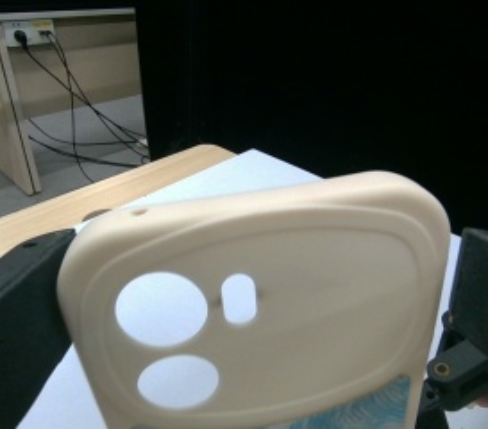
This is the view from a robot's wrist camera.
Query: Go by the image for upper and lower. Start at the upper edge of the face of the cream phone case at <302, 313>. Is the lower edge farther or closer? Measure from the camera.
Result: Farther
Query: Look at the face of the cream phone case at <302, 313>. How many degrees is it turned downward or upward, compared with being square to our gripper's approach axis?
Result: 6 deg down
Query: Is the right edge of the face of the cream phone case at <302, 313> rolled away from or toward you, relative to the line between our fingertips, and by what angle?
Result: 6 deg away
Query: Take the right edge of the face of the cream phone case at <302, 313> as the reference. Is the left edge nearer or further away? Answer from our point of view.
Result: Nearer
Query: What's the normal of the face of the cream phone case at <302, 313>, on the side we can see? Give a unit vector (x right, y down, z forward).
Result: (0.13, 0.39, -0.91)
